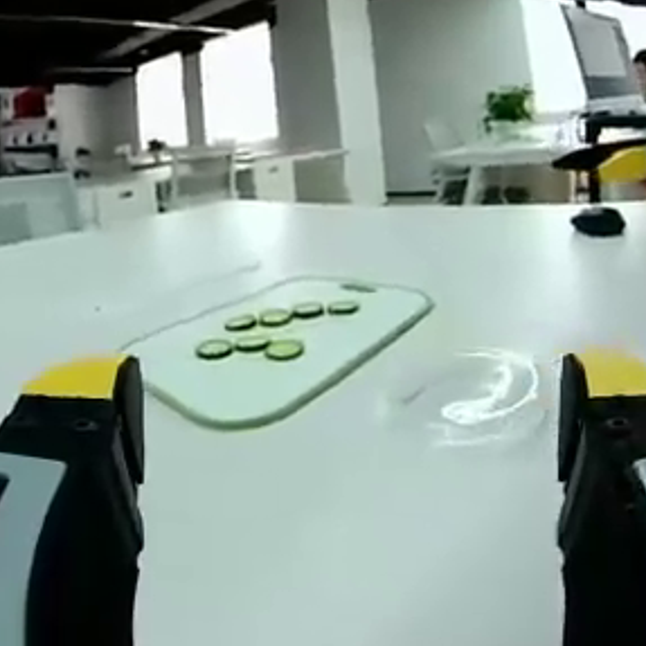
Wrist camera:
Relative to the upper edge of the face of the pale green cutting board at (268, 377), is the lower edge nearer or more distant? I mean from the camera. nearer
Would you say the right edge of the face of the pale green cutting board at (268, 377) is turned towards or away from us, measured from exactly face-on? towards
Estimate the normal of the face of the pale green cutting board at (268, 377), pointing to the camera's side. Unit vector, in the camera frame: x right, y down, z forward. [-0.10, -0.91, -0.40]
